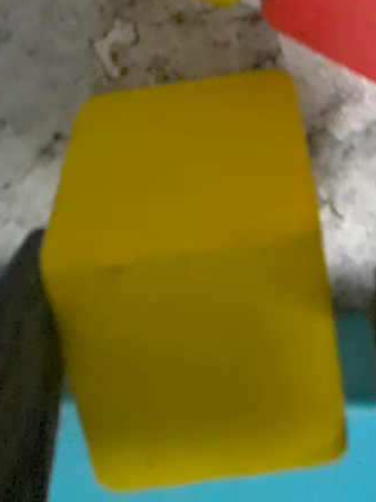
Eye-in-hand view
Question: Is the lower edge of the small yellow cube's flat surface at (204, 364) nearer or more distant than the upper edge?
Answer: more distant

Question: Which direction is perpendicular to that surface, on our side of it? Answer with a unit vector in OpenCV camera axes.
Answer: [-0.01, 0.67, -0.74]

